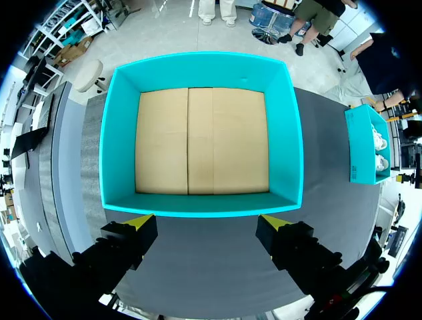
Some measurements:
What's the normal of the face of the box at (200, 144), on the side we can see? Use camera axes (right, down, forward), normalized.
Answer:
x=0.04, y=-0.03, z=-1.00
